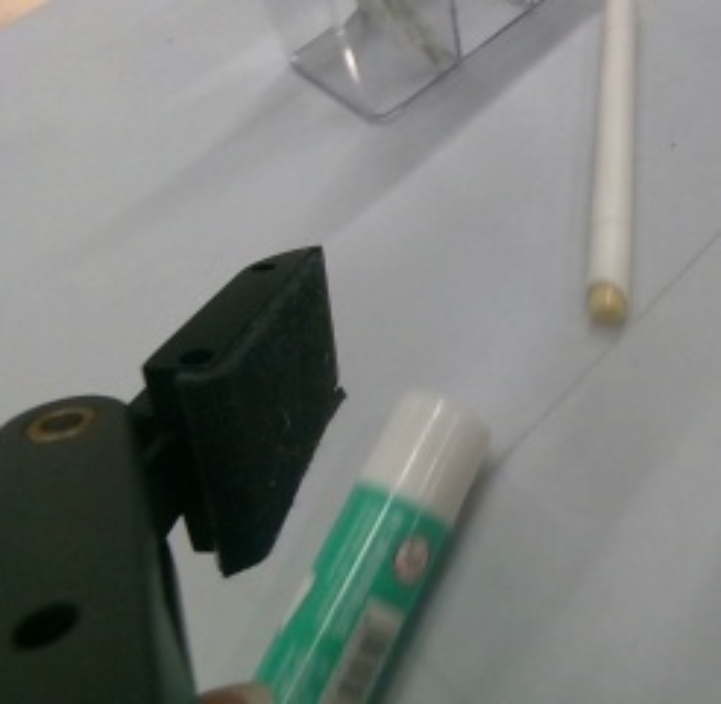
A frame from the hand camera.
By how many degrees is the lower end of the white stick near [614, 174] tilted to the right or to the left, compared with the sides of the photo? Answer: 3° left
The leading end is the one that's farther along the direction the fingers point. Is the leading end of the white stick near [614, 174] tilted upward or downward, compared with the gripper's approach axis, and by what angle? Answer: 41° up
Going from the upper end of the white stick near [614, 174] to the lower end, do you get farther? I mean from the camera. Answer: No
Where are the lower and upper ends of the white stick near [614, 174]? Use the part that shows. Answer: [607, 326] and [621, 1]
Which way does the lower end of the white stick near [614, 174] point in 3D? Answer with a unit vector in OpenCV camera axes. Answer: [-0.23, 0.85, -0.48]
